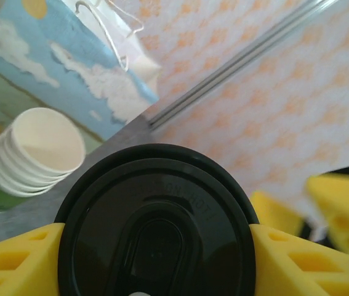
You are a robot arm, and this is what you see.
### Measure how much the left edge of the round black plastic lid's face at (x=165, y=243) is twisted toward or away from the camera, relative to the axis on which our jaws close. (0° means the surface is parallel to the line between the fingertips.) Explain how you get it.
Normal (right, down, forward): [0.08, -0.32, -0.94]
Line between the fingertips: [1.00, -0.02, 0.06]
Result: Toward by 1 degree

